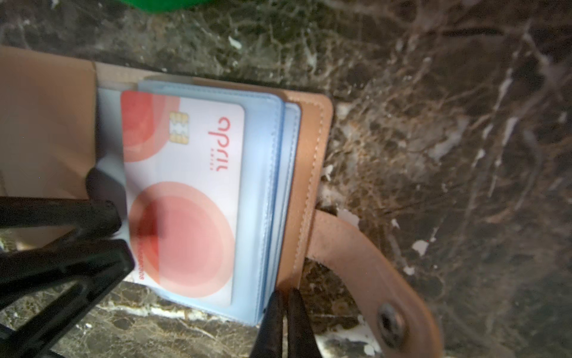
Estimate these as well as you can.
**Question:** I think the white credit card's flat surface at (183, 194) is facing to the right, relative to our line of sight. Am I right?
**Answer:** no

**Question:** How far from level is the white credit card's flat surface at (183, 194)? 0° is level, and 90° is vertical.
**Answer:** 1°

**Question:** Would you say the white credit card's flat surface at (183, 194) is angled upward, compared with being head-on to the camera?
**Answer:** no

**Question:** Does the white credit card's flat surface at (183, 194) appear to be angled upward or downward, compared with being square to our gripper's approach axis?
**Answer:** up

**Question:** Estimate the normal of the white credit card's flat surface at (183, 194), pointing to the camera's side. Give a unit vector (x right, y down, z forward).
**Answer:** x=-0.19, y=0.20, z=-0.96

